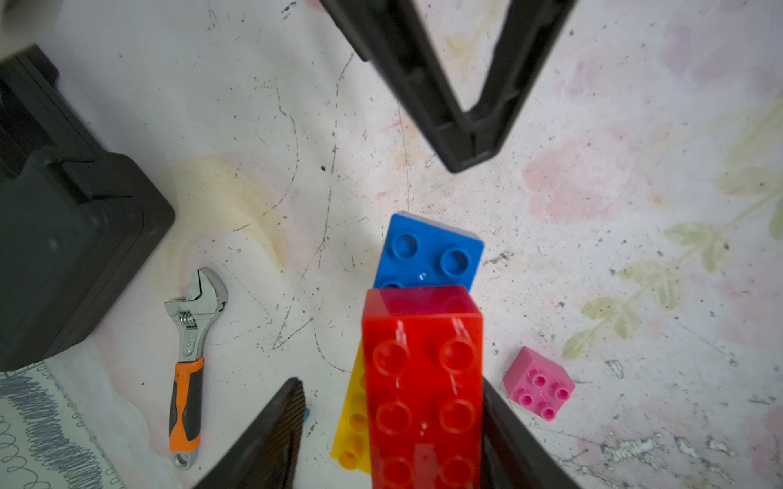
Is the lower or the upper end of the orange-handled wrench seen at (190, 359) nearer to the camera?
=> Upper
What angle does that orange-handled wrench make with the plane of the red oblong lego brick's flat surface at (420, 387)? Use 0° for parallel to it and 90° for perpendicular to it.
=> 4°
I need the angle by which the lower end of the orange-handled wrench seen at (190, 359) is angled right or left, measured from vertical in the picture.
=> Left by 7°
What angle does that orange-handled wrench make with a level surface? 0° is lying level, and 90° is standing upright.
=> 1°
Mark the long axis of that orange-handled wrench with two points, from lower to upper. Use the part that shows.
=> (177, 472) and (201, 267)
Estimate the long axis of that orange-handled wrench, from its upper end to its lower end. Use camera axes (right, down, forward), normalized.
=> [-0.25, 0.95, 0.20]
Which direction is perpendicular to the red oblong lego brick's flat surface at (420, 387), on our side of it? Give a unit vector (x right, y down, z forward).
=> [-0.04, 0.12, -0.99]
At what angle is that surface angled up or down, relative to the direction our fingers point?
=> Up by 21°
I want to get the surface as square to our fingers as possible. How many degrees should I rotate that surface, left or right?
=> Turn it right by 3°
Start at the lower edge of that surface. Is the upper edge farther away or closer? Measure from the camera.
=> Closer
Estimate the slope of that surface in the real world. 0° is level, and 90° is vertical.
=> 8°
